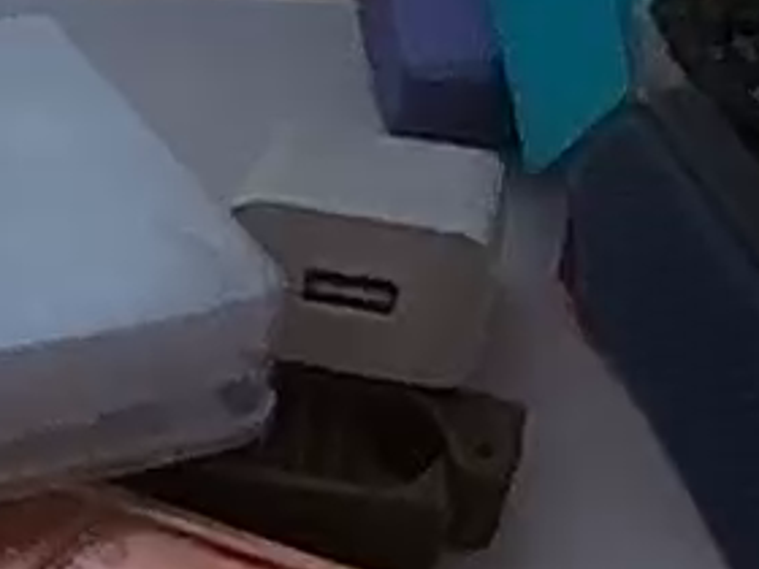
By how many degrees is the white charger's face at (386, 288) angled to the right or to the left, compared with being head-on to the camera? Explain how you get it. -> Normal (right, down, forward): x=-0.06, y=0.34, z=-0.94
Result: 4° to the left
